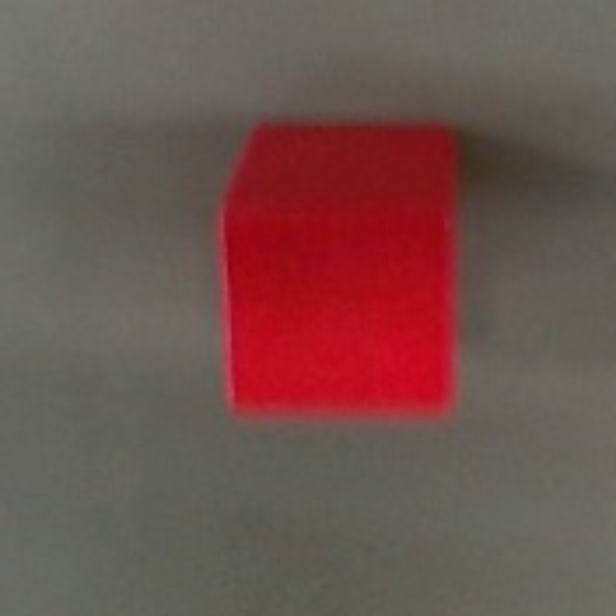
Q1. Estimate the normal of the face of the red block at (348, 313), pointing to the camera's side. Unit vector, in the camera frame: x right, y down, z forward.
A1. [-0.09, 0.50, -0.86]

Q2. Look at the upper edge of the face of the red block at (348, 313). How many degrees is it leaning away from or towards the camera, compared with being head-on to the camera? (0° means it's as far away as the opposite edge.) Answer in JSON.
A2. {"direction": "towards", "degrees": 30}

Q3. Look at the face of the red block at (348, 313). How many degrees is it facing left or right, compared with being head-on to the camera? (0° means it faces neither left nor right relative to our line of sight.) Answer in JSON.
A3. {"direction": "left", "degrees": 5}

